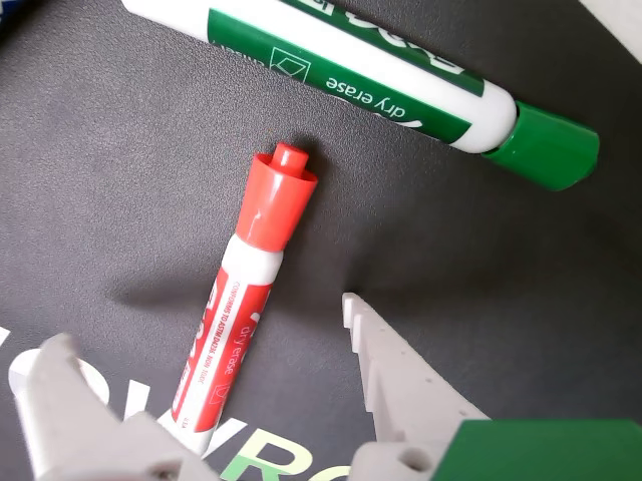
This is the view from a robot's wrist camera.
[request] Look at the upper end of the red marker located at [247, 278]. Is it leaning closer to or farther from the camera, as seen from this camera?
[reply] closer
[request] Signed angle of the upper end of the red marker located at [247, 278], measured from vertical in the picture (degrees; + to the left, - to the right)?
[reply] -20
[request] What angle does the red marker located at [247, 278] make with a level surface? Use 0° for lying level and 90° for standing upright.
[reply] 1°
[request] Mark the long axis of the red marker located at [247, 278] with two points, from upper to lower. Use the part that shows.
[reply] [295, 148] and [183, 451]
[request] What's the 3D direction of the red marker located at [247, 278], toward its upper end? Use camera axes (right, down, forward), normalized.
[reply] (0.40, -0.88, -0.28)
